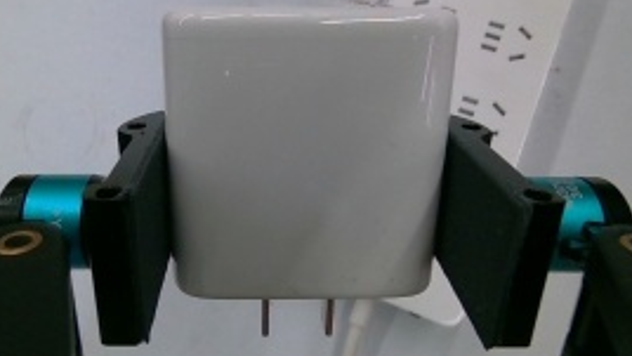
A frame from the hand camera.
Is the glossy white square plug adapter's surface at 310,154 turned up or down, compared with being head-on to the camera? down
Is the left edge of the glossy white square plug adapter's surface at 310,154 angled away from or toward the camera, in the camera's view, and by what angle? toward by 6 degrees
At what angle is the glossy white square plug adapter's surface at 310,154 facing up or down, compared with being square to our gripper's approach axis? up by 2 degrees
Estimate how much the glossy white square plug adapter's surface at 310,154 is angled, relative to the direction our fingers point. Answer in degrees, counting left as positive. 0
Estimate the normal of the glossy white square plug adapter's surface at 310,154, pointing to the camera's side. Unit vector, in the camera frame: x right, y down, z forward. (0.11, 0.32, -0.94)
